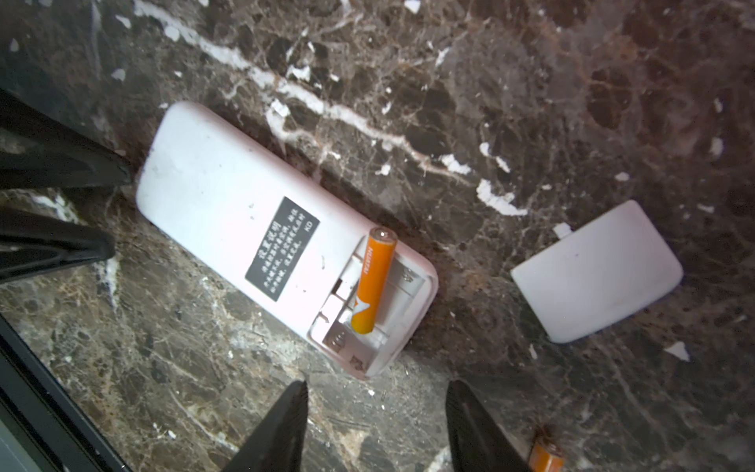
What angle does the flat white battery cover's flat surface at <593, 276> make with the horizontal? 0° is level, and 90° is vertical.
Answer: 5 deg
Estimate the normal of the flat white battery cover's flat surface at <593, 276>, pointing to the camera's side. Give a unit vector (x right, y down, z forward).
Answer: x=-0.22, y=0.01, z=-0.98
